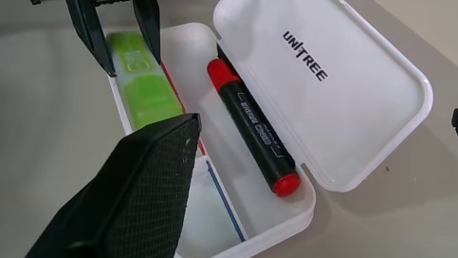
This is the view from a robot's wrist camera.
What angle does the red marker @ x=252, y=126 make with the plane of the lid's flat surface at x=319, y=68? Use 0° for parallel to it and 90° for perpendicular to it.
1°
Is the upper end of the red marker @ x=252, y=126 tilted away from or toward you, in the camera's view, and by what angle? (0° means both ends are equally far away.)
36° away
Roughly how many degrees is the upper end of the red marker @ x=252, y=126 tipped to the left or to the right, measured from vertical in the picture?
30° left
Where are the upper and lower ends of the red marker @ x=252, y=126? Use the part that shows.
x=213, y=59 and x=290, y=193
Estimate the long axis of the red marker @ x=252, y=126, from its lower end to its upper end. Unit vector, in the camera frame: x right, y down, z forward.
[-0.37, -0.71, 0.59]
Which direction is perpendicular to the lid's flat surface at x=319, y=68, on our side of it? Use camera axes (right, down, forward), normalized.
[-0.75, -0.12, -0.65]
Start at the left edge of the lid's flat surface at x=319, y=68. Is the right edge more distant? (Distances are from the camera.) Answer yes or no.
no
